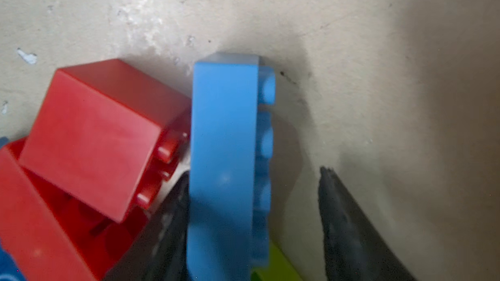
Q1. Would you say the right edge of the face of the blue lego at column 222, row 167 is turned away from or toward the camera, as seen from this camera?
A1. Toward.

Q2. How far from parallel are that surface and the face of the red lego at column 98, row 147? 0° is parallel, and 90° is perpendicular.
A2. 1 deg.

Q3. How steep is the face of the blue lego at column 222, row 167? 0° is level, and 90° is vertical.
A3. 2 deg.

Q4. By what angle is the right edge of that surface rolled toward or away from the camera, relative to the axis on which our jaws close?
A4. Toward by 4 deg.

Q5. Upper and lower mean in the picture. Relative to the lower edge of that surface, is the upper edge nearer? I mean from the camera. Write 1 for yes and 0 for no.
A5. 1

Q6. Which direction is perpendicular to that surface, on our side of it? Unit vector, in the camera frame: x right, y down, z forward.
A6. [-0.09, 0.32, -0.94]

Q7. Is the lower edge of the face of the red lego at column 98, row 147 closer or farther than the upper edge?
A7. Farther.

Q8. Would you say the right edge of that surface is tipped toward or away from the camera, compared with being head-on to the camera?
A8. Toward.

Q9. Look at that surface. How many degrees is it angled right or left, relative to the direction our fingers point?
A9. Left by 5 deg.

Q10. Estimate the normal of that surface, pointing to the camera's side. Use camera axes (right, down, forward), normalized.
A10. [-0.10, 0.33, -0.94]

